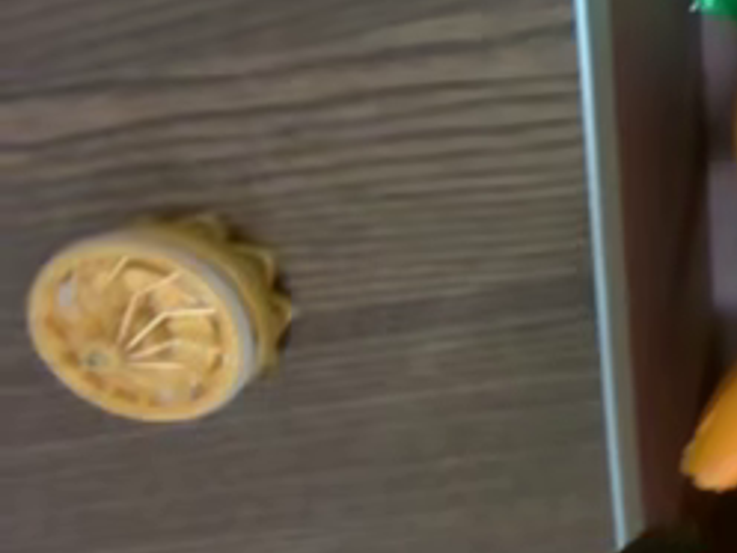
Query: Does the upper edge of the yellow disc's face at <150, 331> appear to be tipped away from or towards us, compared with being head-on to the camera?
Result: Towards us.
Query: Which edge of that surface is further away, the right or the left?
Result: The left edge.
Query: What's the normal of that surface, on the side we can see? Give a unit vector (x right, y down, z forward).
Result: x=-0.42, y=0.35, z=-0.84
